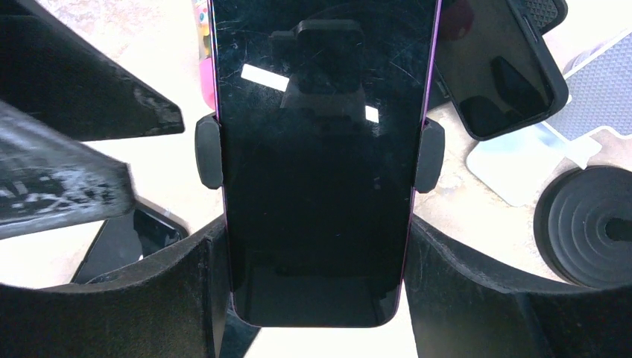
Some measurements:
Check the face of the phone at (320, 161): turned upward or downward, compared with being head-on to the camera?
downward
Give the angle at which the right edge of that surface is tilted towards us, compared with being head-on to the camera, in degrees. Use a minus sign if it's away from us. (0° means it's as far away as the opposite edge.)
-1
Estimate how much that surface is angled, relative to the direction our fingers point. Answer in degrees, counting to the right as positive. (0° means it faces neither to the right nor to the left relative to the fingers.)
1
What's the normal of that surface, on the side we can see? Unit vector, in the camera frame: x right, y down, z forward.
x=0.00, y=0.34, z=-0.94
